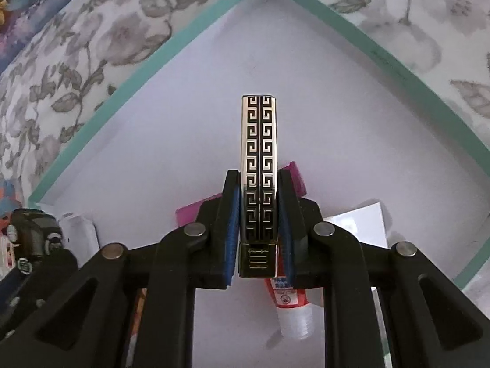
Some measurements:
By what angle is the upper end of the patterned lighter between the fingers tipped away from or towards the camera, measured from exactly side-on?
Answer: 5 degrees towards the camera
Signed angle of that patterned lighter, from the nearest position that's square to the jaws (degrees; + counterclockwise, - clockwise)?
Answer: 0
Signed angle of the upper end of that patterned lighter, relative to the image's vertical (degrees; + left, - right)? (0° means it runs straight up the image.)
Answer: 0
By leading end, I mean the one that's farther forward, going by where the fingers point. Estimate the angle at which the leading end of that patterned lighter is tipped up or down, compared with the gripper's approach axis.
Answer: 63 degrees up
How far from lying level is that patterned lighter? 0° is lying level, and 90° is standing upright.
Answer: 9 degrees
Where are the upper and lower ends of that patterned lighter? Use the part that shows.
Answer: (259, 95) and (258, 277)
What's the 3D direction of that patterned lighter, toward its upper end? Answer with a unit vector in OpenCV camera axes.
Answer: [0.01, -1.00, -0.07]
